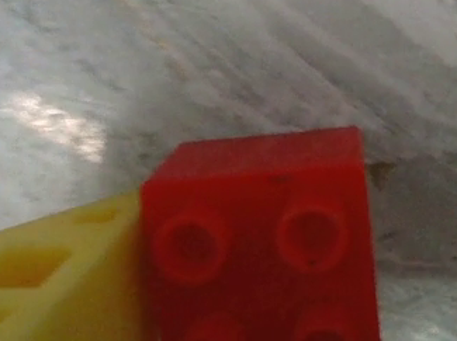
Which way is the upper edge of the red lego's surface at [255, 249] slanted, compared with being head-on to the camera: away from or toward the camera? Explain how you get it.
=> Normal (right, down, forward): x=-0.21, y=0.28, z=-0.93
Result: toward
